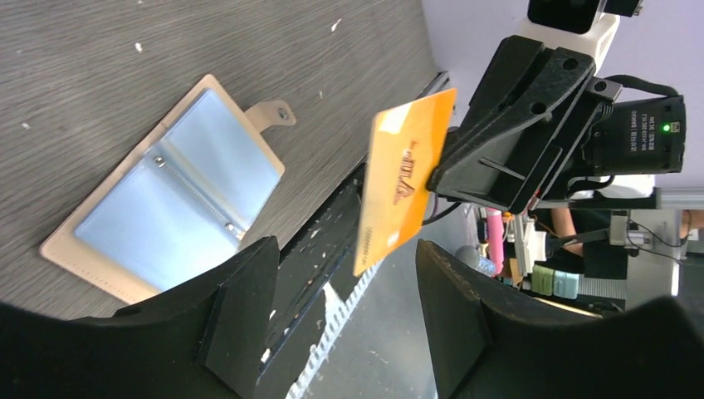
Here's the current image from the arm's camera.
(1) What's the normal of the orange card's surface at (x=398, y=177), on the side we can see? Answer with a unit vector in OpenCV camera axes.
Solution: x=0.70, y=0.45, z=-0.55
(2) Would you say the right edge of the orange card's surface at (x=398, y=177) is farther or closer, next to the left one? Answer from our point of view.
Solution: farther
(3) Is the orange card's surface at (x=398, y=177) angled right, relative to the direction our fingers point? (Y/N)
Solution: Y
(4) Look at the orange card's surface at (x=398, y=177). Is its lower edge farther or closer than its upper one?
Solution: farther
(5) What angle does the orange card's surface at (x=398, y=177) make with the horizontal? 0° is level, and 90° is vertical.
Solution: 27°
